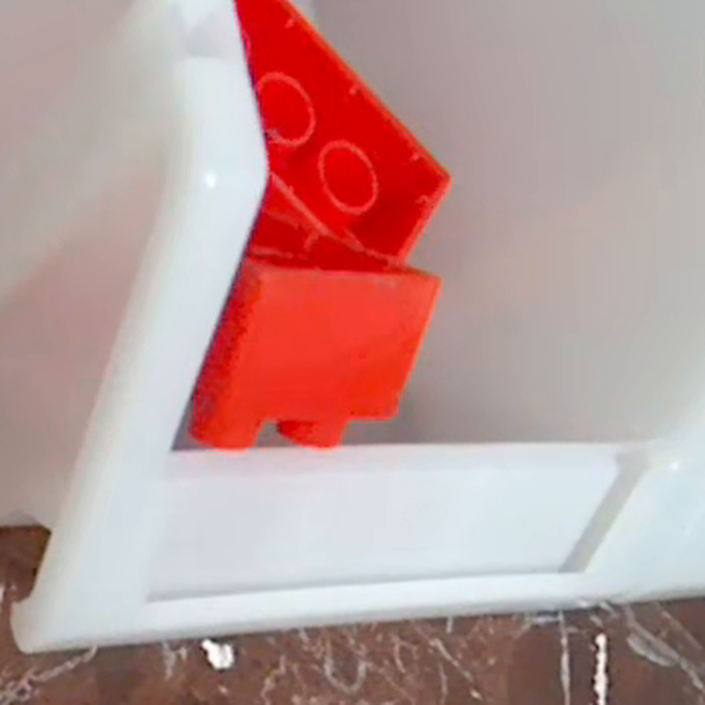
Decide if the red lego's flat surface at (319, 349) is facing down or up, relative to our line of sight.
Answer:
Down
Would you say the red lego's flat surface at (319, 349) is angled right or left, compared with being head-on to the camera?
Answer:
Right
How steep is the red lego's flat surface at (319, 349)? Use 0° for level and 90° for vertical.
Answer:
45°
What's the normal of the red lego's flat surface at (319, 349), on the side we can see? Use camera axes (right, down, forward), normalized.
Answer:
[0.62, 0.38, -0.69]
